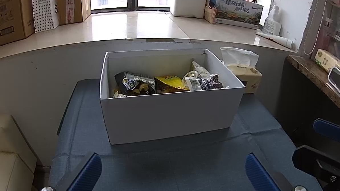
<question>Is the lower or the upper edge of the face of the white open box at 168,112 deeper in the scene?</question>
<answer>Lower</answer>
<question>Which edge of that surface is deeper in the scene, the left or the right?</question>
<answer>Right</answer>
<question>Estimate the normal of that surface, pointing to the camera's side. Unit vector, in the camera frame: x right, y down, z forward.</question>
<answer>x=0.25, y=0.58, z=-0.77</answer>
